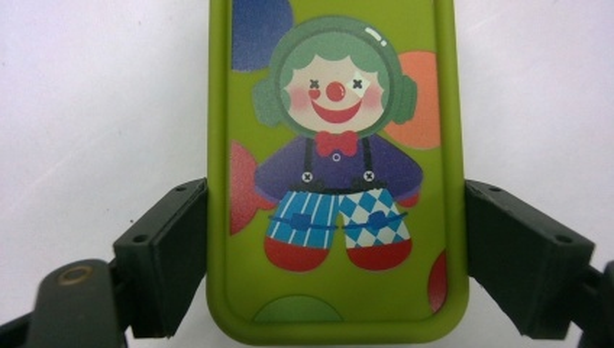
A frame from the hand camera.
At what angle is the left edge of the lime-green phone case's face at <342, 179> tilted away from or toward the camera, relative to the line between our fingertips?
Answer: 0 degrees
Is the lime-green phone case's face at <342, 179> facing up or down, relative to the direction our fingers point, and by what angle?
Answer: up by 22 degrees
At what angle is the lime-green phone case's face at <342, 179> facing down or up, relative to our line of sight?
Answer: up by 3 degrees
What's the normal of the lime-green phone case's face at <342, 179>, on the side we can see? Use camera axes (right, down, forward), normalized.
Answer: x=0.01, y=-0.07, z=-1.00
